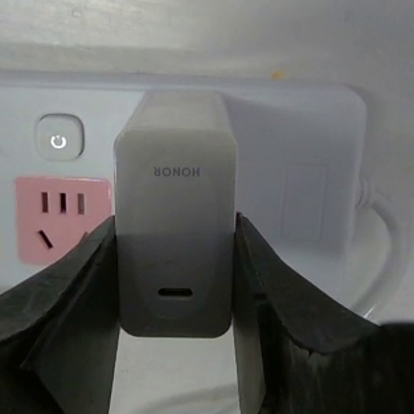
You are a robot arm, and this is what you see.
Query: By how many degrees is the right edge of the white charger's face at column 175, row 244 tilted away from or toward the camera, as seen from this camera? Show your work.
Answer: Normal (right, down, forward): x=0.06, y=0.32, z=-0.94
Result: 0 degrees.
